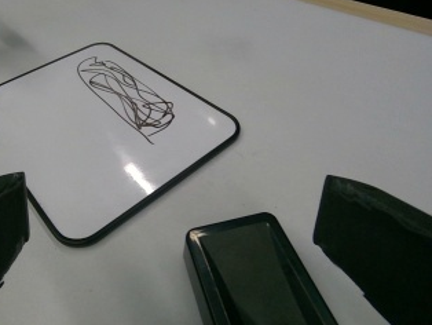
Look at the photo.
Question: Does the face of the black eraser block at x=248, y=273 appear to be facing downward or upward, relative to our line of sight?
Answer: Up

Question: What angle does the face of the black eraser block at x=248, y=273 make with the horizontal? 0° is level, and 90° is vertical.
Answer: 2 deg

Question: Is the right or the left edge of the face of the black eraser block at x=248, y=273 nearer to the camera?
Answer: Left

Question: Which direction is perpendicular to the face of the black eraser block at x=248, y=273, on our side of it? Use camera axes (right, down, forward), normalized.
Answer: x=0.08, y=-0.64, z=-0.76

